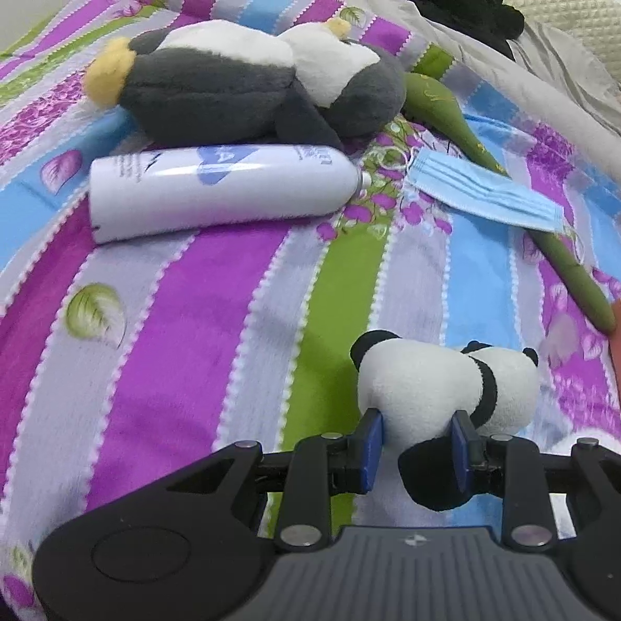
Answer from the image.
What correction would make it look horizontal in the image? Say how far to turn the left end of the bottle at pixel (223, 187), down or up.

turn it 7° up

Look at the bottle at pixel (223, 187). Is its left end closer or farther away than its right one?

closer

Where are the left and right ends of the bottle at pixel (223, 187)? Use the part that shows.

(89, 210) and (362, 178)

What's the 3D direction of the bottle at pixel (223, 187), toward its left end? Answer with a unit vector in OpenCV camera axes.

[-0.88, 0.21, -0.43]

